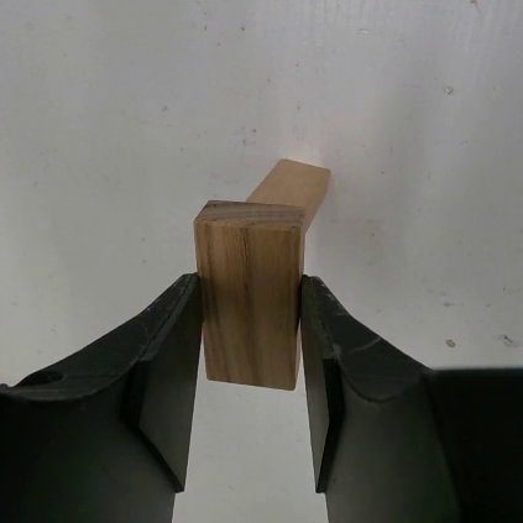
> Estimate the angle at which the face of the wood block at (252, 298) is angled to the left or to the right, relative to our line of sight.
to the left by 15 deg
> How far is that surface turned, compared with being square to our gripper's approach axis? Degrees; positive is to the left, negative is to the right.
12
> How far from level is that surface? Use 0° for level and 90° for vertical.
7 deg
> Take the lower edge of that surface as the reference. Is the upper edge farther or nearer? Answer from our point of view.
nearer
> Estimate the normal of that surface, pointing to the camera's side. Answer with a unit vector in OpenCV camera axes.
x=-0.20, y=0.52, z=-0.83
